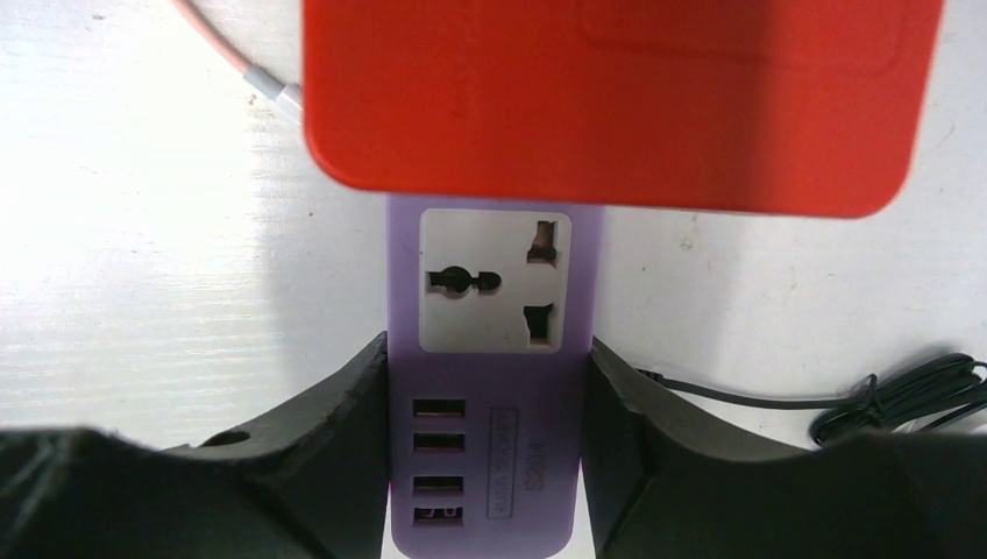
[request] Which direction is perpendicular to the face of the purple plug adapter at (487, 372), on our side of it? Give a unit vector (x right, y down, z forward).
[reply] [0.11, 0.27, -0.96]
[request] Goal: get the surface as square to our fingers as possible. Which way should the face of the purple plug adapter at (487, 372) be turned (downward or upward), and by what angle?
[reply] Turn it downward by 34 degrees
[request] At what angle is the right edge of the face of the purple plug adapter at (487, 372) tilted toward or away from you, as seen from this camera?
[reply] Away from me by 7 degrees
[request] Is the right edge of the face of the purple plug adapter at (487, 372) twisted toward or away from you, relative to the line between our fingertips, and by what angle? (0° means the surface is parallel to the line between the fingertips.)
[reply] Away from me by 7 degrees
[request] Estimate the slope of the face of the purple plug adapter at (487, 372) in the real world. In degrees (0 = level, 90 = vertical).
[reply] 2 degrees
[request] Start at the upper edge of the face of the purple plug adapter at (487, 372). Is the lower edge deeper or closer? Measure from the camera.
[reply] Deeper
